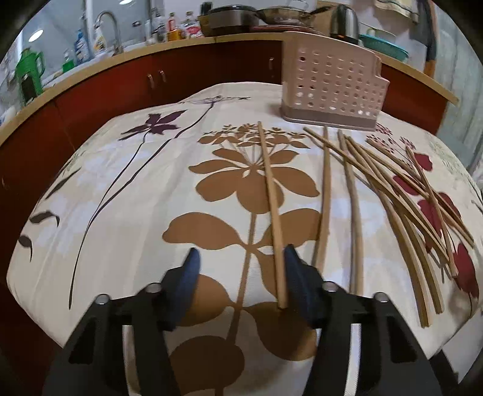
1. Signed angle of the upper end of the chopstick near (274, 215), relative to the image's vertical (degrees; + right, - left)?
-7
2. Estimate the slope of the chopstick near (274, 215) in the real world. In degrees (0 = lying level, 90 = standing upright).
0°.
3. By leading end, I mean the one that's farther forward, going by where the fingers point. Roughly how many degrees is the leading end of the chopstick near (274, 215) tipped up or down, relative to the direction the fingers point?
Up by 34°.
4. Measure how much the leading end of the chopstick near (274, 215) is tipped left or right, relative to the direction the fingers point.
Right by 1°.
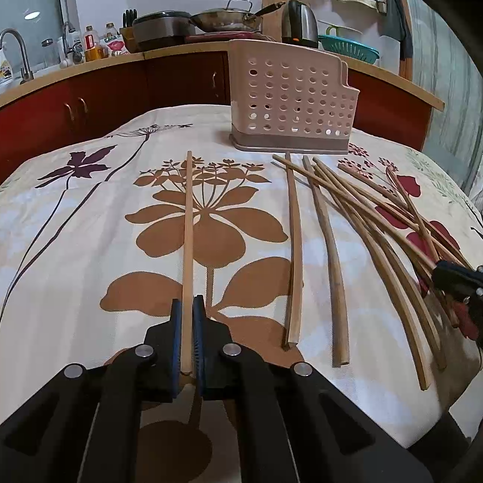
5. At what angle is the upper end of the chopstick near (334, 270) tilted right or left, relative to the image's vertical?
Left by 9°.
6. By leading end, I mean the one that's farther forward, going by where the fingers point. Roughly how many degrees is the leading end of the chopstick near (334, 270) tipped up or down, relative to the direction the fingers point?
Up by 35°.
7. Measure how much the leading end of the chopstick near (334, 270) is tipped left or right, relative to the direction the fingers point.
Right by 18°.
